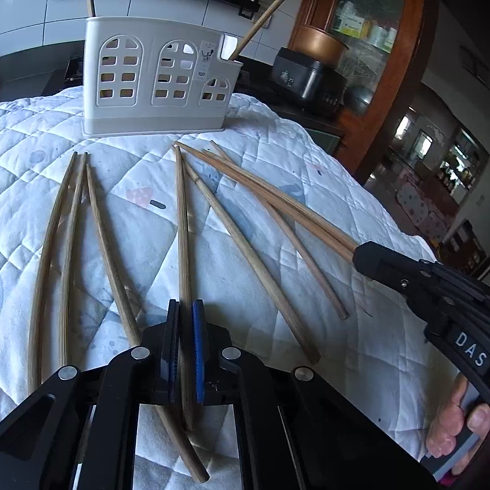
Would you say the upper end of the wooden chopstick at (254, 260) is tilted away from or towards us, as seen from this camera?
away
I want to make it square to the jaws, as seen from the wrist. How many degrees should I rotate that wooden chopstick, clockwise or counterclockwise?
turn it CW by 35 degrees
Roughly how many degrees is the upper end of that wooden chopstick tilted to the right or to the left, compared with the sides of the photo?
left by 34 degrees
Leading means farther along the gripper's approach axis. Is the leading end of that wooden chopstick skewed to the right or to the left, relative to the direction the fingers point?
left
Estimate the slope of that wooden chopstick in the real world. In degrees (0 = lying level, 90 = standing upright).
0 degrees
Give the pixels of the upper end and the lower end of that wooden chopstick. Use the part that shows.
(183, 162) and (317, 362)
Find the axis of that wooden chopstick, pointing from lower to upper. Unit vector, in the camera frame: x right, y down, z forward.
[-0.53, -0.75, 0.40]
